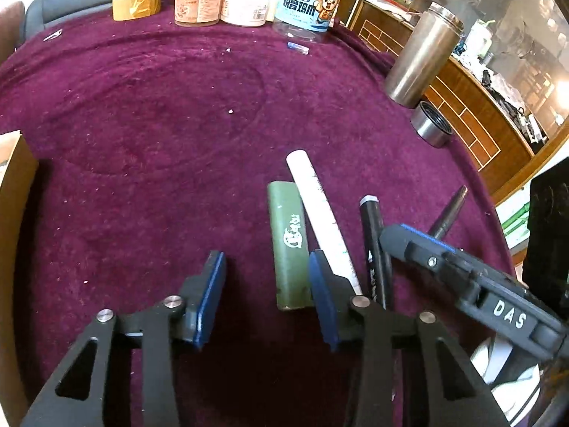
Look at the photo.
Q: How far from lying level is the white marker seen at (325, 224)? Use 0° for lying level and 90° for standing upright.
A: 1°
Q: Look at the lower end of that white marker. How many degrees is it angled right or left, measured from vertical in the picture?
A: 23° right
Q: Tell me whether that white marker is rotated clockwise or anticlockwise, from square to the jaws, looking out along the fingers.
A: Anticlockwise
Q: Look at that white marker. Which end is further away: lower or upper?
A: The upper end
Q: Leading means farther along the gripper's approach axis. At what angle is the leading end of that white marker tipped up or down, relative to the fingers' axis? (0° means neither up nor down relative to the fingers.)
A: 45° up
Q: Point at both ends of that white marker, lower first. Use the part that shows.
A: (354, 297) and (293, 151)
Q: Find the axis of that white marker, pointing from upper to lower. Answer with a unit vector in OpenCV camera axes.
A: x=0.32, y=0.87, z=-0.38
